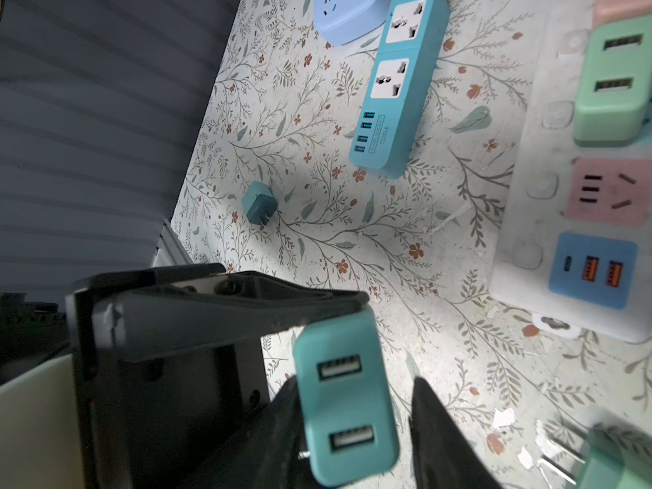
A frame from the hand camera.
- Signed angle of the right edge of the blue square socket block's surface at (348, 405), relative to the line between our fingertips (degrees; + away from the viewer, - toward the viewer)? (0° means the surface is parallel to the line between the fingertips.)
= 0
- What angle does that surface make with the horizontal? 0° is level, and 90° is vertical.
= 39 degrees
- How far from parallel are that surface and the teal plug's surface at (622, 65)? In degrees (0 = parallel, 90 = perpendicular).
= 38 degrees
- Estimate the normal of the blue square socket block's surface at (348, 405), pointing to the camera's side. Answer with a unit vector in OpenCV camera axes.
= x=-0.09, y=-0.08, z=-0.99
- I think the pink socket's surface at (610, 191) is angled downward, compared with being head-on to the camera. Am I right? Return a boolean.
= false
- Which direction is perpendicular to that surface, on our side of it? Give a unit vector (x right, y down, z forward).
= x=-0.70, y=-0.11, z=-0.70
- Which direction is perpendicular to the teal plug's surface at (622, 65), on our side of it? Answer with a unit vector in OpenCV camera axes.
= x=-0.69, y=-0.10, z=-0.72
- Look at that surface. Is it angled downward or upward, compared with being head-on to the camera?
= up
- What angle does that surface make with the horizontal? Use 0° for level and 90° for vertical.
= 0 degrees
